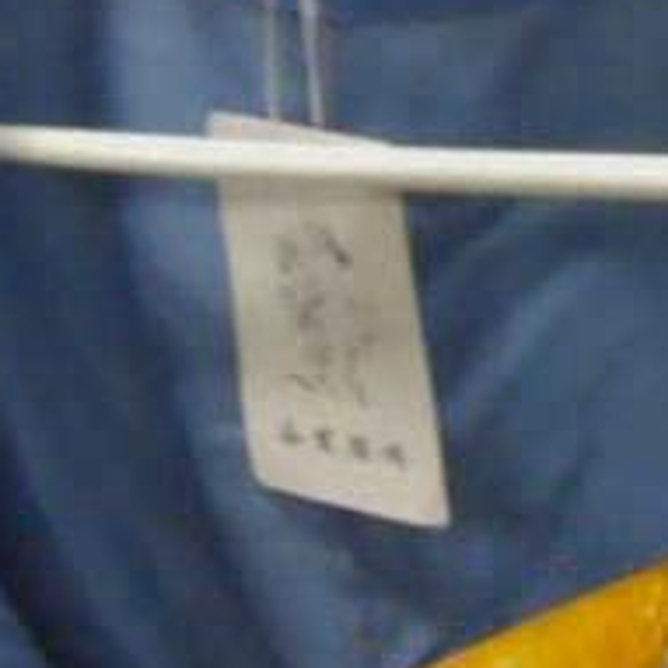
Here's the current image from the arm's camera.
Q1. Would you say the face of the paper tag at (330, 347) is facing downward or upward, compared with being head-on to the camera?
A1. downward

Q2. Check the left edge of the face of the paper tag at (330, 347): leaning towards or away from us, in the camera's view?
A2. away from us

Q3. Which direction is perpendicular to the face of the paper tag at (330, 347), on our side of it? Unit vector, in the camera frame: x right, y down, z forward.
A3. x=-0.47, y=0.43, z=-0.77

